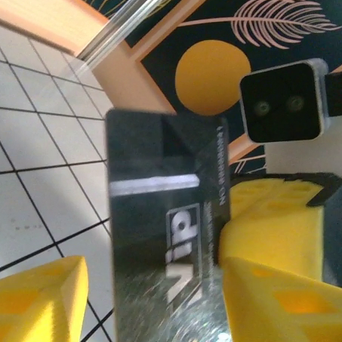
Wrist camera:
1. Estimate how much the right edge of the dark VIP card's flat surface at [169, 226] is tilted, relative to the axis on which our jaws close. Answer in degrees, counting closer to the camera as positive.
-42
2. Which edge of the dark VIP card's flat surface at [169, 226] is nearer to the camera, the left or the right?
the left edge
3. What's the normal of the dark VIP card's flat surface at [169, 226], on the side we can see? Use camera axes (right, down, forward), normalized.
(0.71, 0.03, -0.70)
